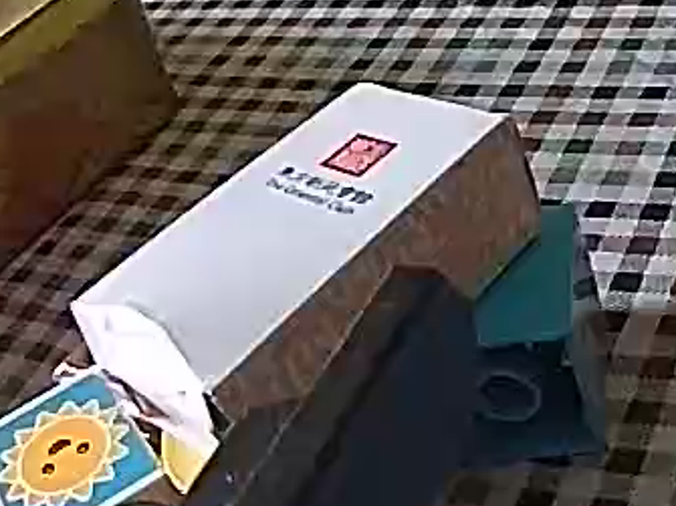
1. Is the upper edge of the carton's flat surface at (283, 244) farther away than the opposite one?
Yes.
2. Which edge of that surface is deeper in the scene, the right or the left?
The left edge.
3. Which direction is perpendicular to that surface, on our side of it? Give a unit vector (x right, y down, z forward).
(-0.30, -0.77, -0.56)
